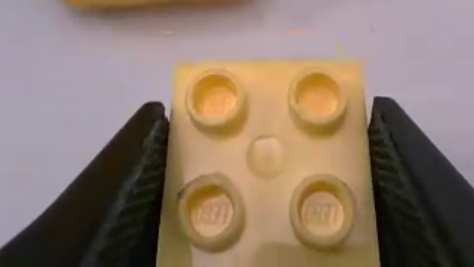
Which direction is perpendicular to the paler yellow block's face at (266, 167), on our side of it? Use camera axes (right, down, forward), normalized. [-0.08, -0.24, -0.97]
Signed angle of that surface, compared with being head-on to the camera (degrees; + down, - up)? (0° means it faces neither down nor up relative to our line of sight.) -11
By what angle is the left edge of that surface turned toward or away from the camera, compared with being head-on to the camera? away by 2°
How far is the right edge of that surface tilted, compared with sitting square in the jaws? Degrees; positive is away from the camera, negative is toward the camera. -1
